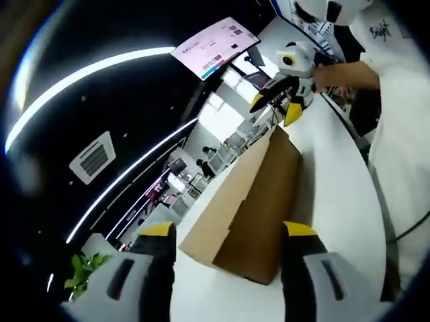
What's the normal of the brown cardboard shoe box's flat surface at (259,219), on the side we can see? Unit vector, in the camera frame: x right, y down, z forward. (0.47, -0.42, -0.78)
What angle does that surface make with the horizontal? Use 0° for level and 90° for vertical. 88 deg
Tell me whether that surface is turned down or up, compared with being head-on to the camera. up
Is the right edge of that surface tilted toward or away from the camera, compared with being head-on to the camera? away from the camera
